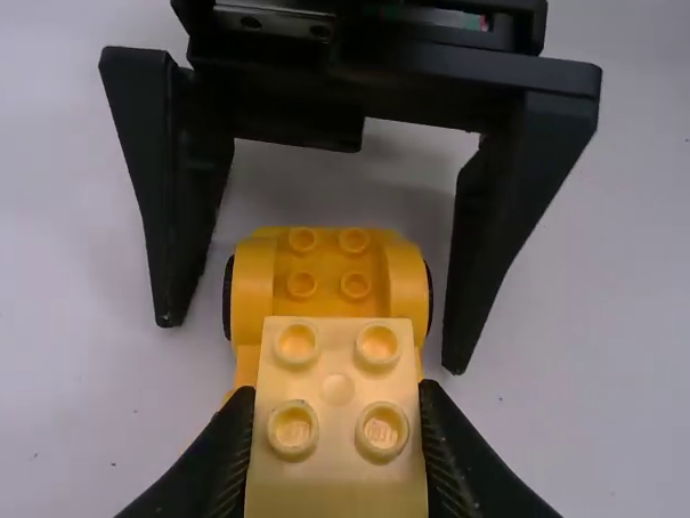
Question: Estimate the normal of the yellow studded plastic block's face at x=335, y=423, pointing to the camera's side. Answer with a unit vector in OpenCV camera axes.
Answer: x=0.05, y=-0.55, z=-0.83

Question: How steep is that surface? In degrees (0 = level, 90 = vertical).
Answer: 4 deg.

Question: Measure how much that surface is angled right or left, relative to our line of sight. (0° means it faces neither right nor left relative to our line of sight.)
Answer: 2 deg right.

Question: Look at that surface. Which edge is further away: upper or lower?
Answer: The upper edge.

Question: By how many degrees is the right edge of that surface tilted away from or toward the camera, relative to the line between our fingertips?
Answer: 2 deg away from the camera.

